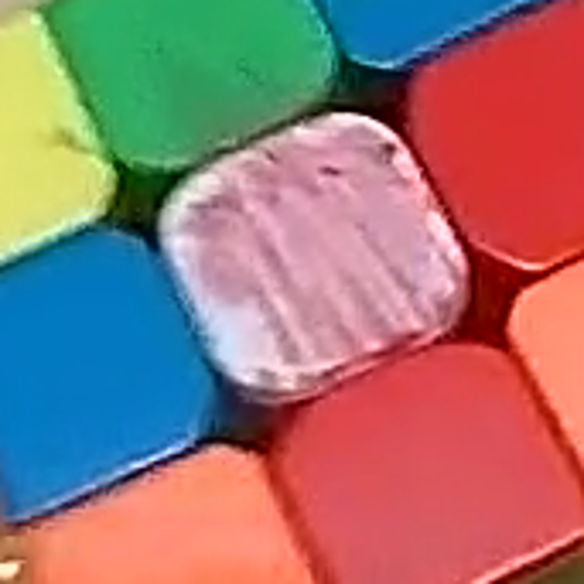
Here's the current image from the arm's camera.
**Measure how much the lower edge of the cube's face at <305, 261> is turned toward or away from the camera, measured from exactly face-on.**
Toward by 19°.

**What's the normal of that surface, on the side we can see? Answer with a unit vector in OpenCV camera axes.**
x=-0.11, y=-0.31, z=-0.94

